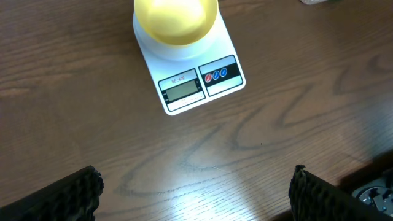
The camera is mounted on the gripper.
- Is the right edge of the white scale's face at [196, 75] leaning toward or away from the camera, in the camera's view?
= away
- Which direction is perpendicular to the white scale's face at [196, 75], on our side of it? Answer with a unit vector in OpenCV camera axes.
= (0.14, 0.03, -0.99)
